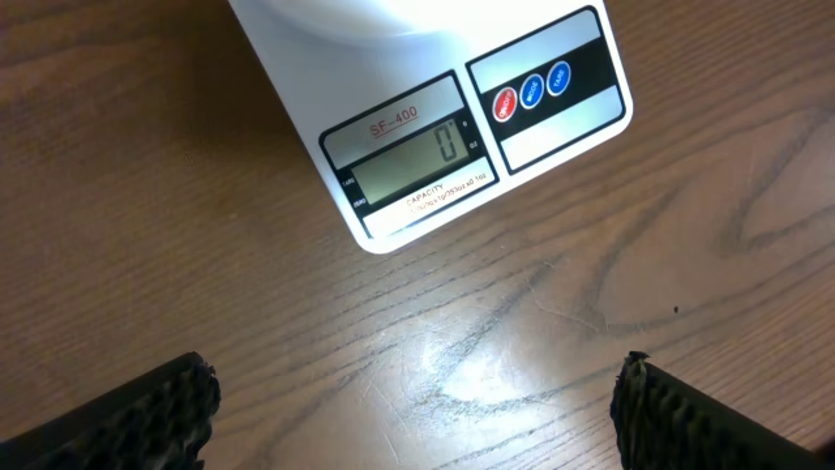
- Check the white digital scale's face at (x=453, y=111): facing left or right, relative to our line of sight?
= Right
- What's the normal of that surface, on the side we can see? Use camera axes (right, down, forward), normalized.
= [0.18, 0.20, -0.96]
